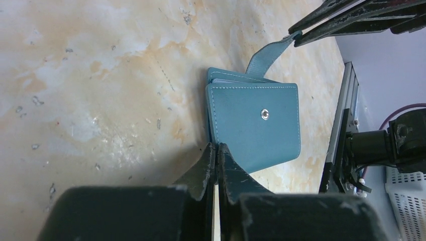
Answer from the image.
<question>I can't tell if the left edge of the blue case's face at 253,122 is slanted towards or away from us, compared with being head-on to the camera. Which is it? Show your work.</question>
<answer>Normal (right, down, forward): x=0.56, y=-0.04, z=-0.82
Result: towards</answer>
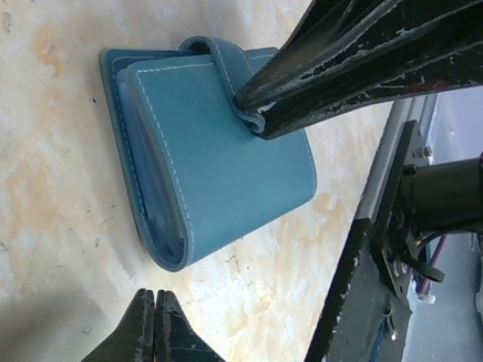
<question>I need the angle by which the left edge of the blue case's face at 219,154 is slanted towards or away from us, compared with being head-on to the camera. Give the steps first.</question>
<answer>Normal (right, down, forward): x=0.78, y=-0.22, z=-0.58
Result: 51° towards</answer>
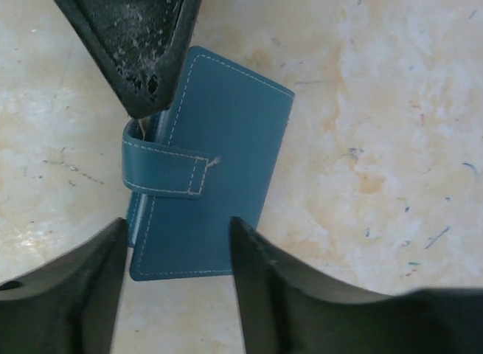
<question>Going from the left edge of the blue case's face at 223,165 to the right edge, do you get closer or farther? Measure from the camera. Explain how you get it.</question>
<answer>Normal (right, down, forward): x=0.65, y=0.24, z=-0.72
Result: farther</answer>
